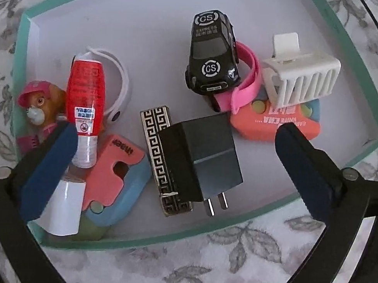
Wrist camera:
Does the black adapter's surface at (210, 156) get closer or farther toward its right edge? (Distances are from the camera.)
Farther

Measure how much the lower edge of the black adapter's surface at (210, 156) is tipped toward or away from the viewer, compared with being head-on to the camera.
Toward by 3 deg

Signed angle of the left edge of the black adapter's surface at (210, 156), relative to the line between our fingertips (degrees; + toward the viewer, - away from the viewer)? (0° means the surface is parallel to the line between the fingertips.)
25

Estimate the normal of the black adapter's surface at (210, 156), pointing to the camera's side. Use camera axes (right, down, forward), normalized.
x=0.48, y=-0.10, z=-0.87

